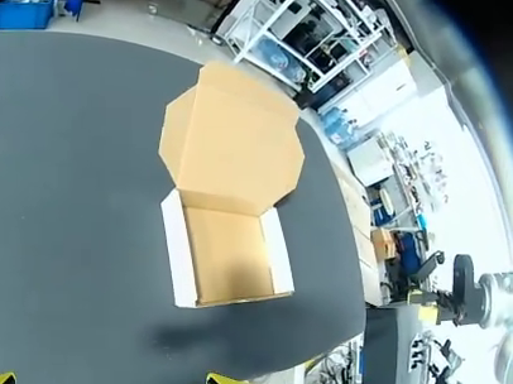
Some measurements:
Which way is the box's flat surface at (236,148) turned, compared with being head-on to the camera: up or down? Down.
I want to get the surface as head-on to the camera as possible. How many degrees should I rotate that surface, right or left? Turn it left by 41°.
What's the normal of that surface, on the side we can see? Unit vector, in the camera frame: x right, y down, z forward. x=0.67, y=0.34, z=-0.66
